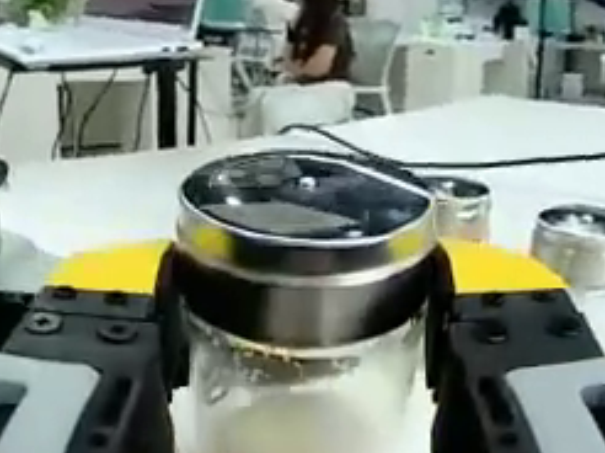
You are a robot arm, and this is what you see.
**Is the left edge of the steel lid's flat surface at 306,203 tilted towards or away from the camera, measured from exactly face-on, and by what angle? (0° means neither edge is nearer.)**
7 degrees towards

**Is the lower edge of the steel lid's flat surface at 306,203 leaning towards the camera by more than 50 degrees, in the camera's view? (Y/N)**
Y

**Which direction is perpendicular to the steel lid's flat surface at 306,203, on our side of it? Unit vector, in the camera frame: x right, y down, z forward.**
x=0.05, y=-0.87, z=-0.49

